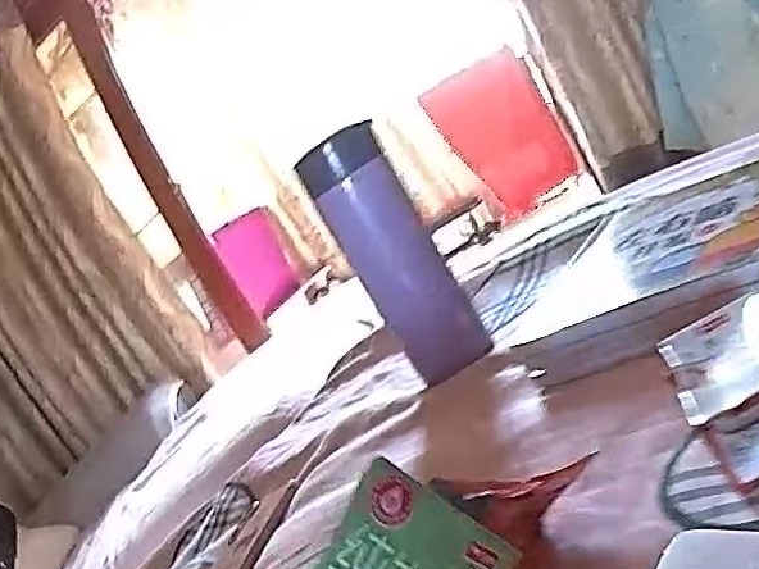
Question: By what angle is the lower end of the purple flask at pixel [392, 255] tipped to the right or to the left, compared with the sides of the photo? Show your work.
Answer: Ends: lower [463, 371]; upper [327, 137]
Result: 30° right

